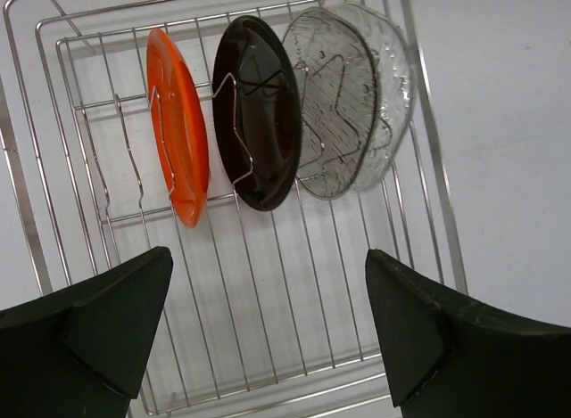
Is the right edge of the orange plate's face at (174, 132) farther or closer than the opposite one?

closer

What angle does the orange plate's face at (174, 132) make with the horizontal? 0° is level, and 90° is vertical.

70 deg

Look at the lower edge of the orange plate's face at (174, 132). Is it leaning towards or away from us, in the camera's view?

away from us

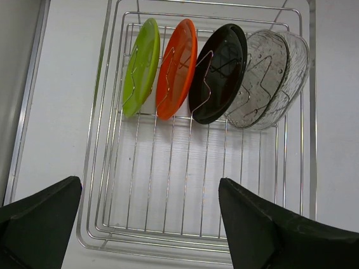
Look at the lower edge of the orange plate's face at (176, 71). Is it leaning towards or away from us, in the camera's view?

towards us

